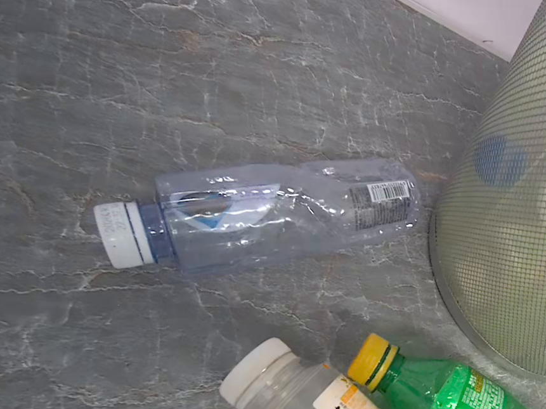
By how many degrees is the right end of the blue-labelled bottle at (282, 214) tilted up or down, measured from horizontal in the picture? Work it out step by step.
Ends: right (421, 196); left (101, 237)
Result: Up by 7 degrees
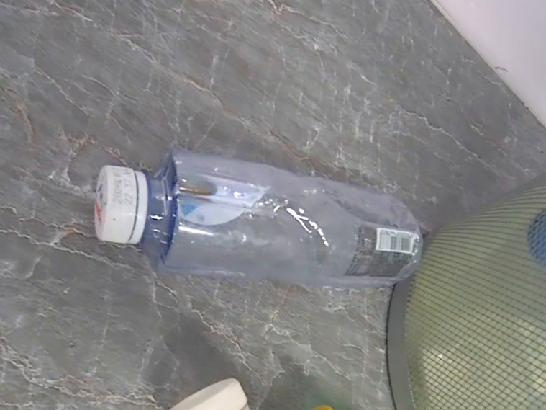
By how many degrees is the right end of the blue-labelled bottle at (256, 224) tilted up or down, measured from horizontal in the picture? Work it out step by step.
Ends: right (422, 248); left (96, 201)
Result: Down by 8 degrees
